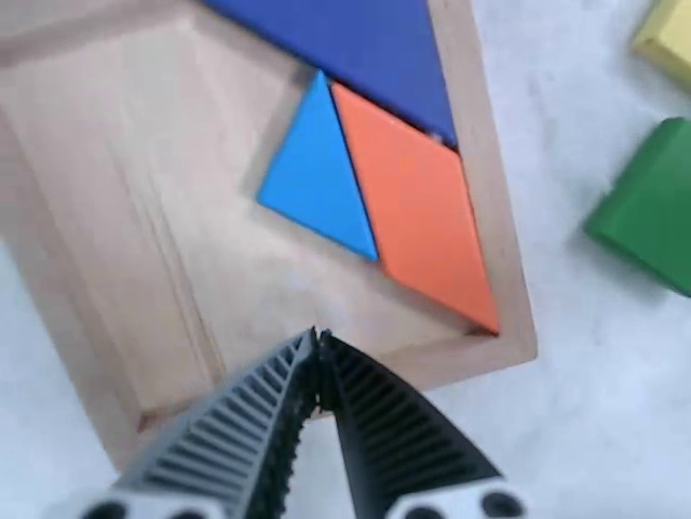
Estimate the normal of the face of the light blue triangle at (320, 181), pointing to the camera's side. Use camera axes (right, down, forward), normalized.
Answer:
(0.00, 0.34, -0.94)
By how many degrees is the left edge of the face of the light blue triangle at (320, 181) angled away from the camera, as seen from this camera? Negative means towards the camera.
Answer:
3
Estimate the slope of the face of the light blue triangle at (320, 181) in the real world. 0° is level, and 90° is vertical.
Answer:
2°
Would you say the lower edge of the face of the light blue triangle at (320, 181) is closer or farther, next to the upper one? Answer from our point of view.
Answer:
Farther
